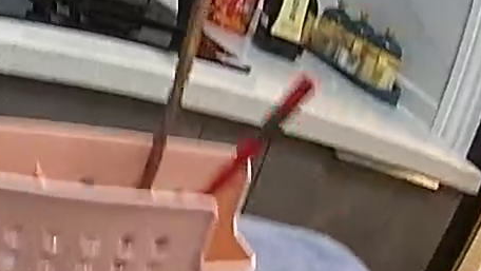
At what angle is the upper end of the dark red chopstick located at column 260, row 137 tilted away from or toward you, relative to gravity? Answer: 14 deg away from me
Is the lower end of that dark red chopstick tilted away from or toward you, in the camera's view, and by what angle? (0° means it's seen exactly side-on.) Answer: 3 deg away from me
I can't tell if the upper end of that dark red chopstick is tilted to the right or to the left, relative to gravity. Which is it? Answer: To the right
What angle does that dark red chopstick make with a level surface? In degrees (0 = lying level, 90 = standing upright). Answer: 64 deg
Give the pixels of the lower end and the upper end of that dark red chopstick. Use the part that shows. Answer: column 207, row 195 and column 310, row 78
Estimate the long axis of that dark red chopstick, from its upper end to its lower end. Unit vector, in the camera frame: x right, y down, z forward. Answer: x=-0.69, y=0.72, z=0.07
